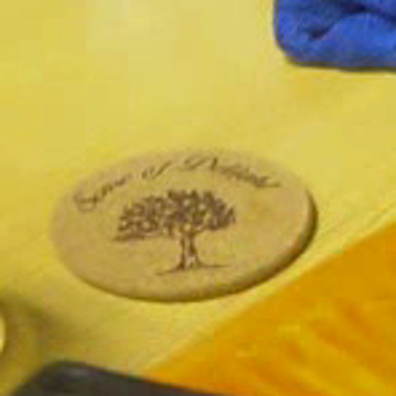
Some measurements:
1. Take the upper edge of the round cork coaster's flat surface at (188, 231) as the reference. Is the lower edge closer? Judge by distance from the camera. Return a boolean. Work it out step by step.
Normal (right, down, forward): [-0.22, -0.79, -0.57]
Result: true
